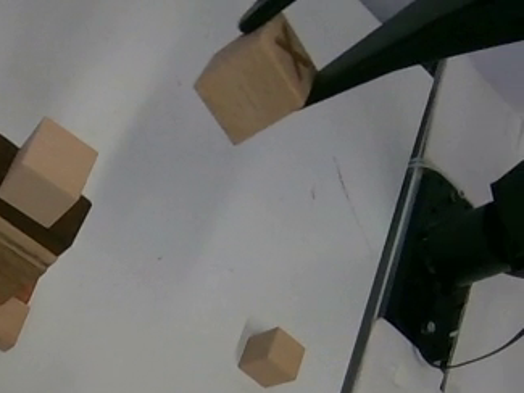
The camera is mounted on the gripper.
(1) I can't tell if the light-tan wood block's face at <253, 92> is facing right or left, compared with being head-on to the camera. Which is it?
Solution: Left
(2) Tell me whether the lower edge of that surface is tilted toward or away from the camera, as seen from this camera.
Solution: Away from the camera
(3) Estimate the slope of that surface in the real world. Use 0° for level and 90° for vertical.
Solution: 80°
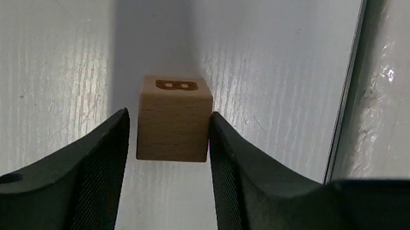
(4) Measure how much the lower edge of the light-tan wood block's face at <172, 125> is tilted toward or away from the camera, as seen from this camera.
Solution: 20° away from the camera
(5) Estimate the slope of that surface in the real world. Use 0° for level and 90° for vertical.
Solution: 2°
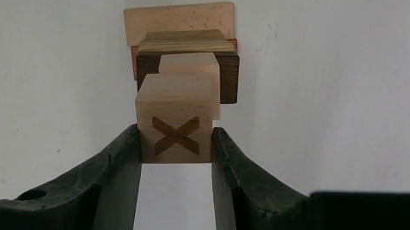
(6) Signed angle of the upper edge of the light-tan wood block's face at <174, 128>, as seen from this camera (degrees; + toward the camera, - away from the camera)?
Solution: 26
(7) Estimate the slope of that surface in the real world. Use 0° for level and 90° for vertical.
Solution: 3°
